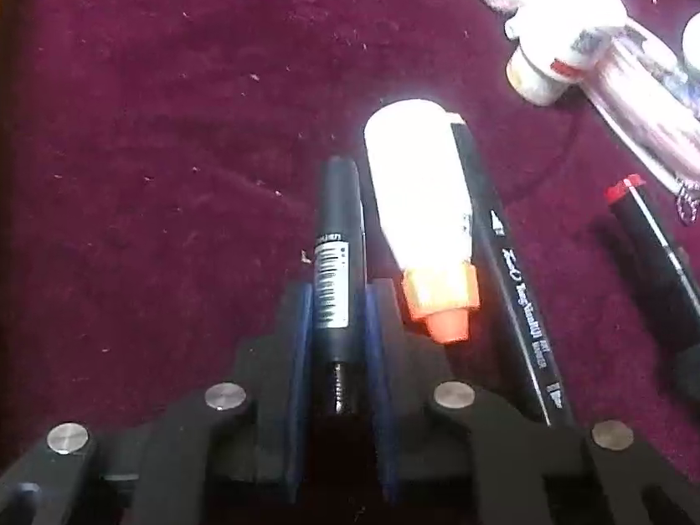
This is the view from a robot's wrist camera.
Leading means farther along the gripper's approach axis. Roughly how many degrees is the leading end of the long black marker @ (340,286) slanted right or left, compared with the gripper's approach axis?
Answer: 0°
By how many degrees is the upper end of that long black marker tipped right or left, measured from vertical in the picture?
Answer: 0°
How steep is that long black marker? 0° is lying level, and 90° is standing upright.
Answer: 6°
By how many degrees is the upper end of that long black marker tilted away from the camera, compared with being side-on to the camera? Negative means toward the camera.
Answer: 32
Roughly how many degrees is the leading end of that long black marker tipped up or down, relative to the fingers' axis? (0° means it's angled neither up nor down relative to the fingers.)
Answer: up by 31°
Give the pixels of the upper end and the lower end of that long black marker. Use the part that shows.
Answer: (339,157) and (340,414)
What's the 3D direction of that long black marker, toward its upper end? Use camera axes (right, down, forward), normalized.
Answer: (-0.01, -0.85, 0.53)
